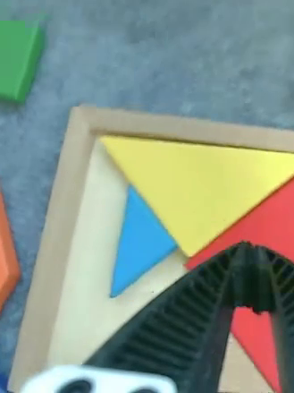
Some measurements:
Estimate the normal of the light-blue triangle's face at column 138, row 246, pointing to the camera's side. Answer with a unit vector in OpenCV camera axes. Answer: x=-0.30, y=-0.14, z=-0.94
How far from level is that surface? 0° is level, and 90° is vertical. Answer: 1 degree
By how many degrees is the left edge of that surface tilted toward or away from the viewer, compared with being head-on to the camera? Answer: away by 19 degrees
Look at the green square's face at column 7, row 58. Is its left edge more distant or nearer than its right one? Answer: more distant
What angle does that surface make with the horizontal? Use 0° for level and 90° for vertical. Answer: 2 degrees
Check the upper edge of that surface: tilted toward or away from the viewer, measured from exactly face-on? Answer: away
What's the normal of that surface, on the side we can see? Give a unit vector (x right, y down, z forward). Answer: x=-0.26, y=-0.11, z=-0.96
